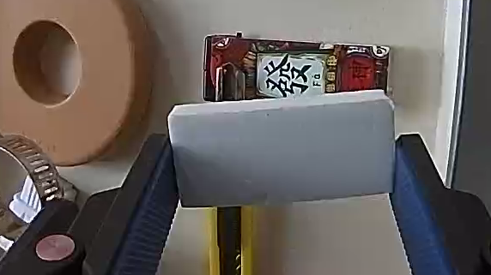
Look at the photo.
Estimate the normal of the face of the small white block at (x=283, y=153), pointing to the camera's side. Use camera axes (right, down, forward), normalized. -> [-0.08, 0.32, -0.95]
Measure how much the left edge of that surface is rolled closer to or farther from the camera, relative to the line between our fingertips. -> 0 degrees
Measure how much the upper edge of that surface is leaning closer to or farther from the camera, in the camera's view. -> closer by 20 degrees
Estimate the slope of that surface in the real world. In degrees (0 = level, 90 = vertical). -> 10 degrees
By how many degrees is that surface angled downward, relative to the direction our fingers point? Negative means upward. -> -10
